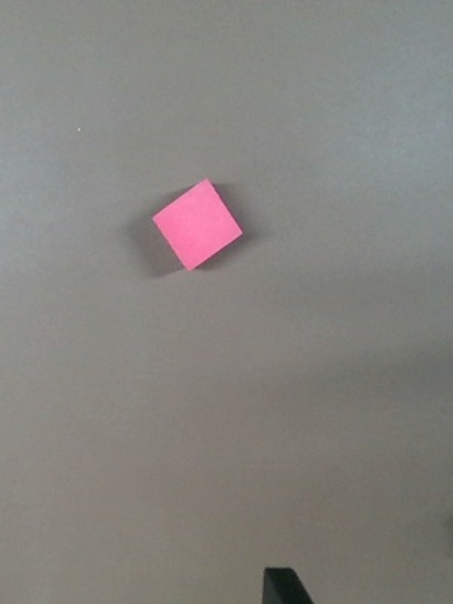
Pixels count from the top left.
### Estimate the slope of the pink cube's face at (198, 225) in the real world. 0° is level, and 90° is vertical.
4°

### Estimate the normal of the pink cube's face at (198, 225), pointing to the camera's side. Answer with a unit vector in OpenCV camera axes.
x=0.04, y=0.15, z=-0.99

